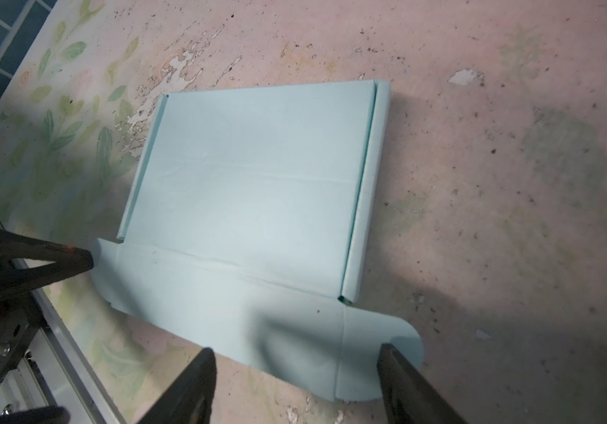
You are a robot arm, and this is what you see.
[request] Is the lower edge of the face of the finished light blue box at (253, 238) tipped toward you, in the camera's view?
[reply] yes
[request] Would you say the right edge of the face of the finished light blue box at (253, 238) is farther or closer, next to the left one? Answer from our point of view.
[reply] closer
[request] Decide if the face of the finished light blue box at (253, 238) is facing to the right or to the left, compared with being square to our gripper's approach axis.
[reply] left
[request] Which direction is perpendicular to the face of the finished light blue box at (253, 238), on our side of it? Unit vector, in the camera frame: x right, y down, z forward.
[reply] [-0.29, -0.24, -0.93]
